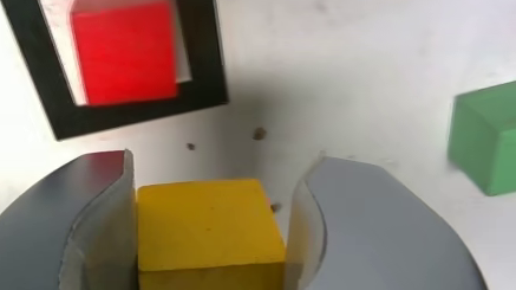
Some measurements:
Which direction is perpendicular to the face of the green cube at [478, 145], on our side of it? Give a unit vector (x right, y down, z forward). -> x=-0.97, y=0.21, z=-0.10
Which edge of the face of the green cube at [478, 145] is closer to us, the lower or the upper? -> Upper.
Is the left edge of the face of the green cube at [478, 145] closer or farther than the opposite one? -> Farther.
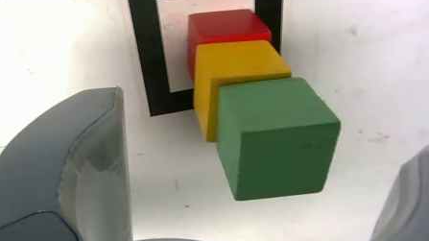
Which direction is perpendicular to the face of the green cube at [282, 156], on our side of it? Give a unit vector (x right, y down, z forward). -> x=0.21, y=0.55, z=-0.81
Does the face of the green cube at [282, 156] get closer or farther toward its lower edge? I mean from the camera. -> Farther.
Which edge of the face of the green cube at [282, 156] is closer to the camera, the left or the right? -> Left.
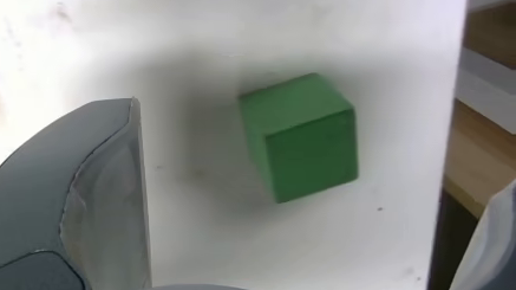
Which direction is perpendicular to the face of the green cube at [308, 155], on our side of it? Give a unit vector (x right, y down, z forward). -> x=0.31, y=0.51, z=-0.80
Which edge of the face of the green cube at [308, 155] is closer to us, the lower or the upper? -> Upper.
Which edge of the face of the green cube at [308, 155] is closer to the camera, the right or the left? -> Left.
